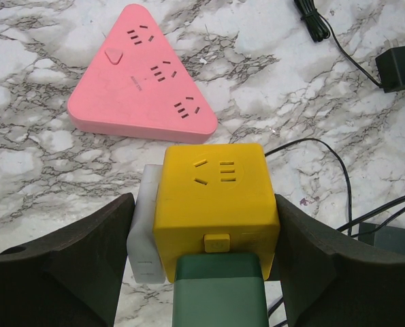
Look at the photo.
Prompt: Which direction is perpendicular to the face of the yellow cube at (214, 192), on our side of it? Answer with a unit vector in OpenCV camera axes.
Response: (-0.05, -0.75, -0.66)

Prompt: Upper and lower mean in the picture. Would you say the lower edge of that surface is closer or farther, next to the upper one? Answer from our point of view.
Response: Closer.

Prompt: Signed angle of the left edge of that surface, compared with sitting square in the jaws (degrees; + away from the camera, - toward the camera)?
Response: 1

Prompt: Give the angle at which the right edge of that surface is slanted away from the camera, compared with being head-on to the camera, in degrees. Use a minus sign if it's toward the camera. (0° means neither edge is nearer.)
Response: -2

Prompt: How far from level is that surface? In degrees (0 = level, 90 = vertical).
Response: 43°.

